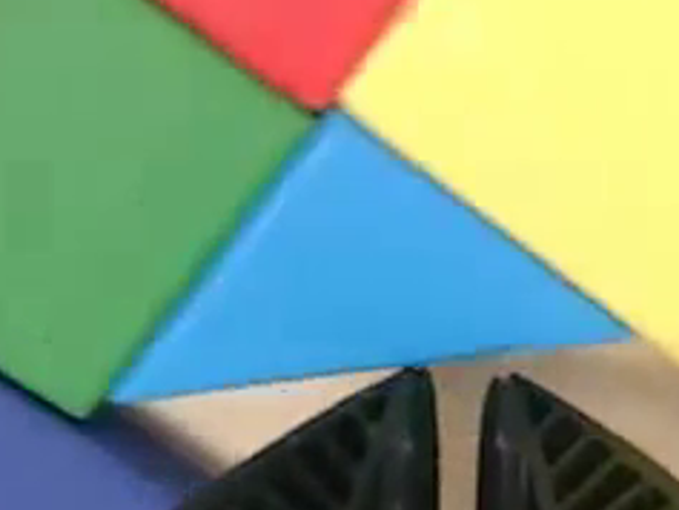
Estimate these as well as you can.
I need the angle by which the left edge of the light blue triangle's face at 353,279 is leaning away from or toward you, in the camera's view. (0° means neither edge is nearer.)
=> 0 degrees.
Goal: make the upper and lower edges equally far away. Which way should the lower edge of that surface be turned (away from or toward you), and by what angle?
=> Turn it toward me by 23 degrees.
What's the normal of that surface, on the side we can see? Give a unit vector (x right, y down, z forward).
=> (-0.01, 0.37, -0.93)
